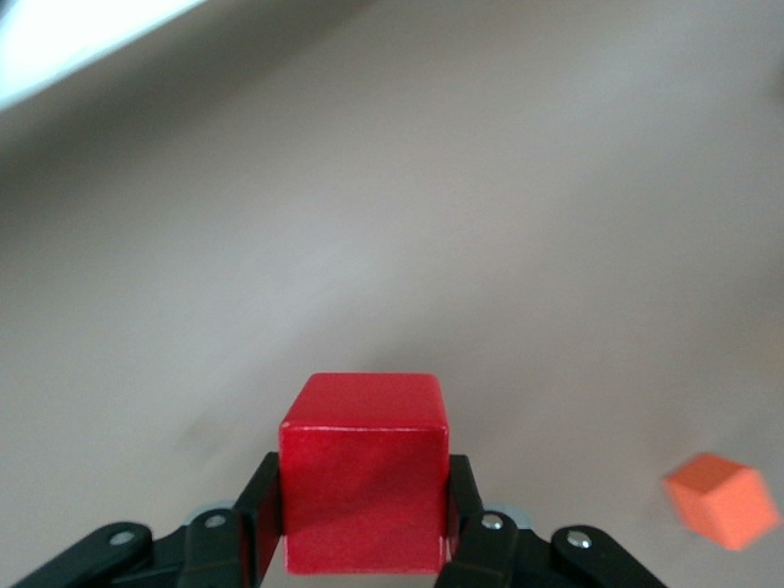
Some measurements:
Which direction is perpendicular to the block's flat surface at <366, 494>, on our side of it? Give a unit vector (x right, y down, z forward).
[-0.04, 0.04, -1.00]

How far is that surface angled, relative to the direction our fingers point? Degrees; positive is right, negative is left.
-2

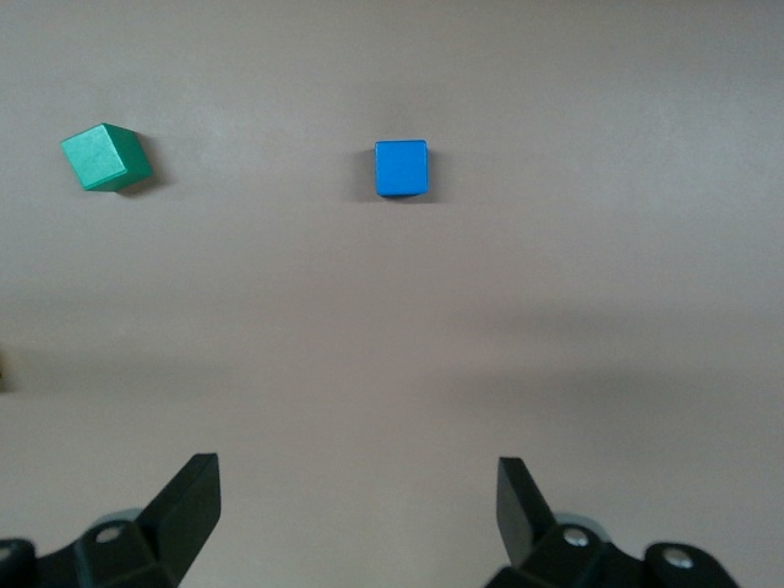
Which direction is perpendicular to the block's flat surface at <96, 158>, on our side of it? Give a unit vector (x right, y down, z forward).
[-0.04, 0.18, -0.98]

